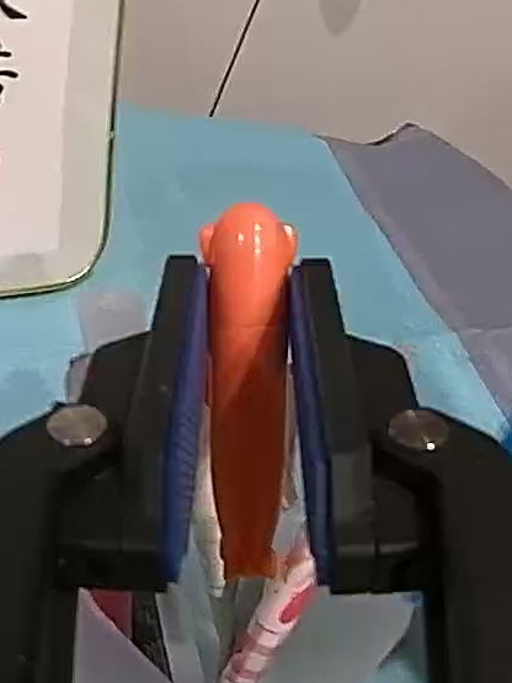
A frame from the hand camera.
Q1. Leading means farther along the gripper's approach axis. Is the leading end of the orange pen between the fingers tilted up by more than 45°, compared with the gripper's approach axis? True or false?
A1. True.

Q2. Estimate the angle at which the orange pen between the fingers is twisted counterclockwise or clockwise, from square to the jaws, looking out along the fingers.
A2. 0°.

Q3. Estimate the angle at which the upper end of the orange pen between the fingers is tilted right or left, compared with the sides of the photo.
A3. 0°.

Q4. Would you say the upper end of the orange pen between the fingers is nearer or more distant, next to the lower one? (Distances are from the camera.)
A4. Nearer.

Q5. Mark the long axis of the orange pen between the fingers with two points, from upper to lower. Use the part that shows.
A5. [250, 203] and [247, 578]

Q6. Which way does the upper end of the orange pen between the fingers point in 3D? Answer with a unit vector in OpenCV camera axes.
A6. x=0.01, y=-0.99, z=-0.14

